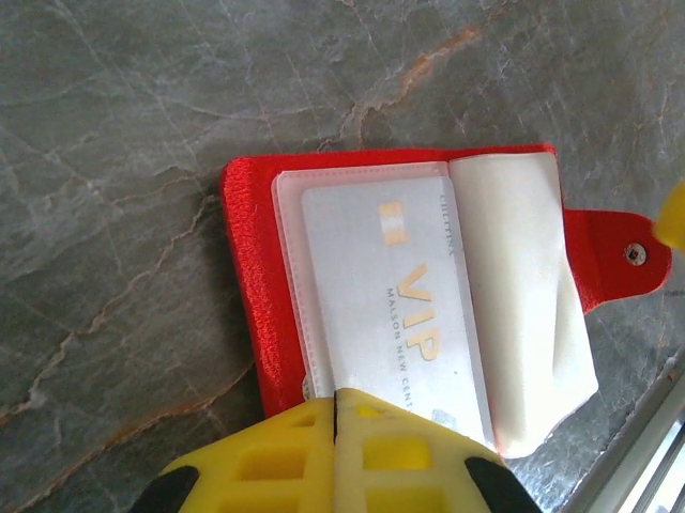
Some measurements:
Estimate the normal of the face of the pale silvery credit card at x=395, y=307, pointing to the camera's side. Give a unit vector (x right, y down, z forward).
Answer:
(0.59, -0.10, -0.80)
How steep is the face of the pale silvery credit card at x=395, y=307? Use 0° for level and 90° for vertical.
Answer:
1 deg
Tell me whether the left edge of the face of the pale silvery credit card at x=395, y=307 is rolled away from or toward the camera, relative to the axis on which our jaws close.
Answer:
Toward
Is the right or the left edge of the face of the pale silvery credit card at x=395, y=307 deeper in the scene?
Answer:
Right
